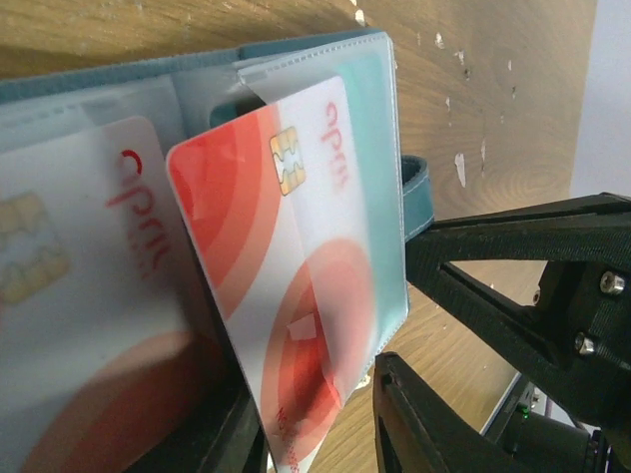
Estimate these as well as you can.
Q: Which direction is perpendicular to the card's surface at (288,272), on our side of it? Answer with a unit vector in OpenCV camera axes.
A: [0.78, 0.15, -0.61]
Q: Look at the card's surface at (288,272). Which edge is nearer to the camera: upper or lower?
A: Upper.
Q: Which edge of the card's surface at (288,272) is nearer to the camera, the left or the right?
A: Left.
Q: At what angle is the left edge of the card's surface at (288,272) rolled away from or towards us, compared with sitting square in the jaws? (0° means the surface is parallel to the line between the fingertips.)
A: Towards by 52 degrees.
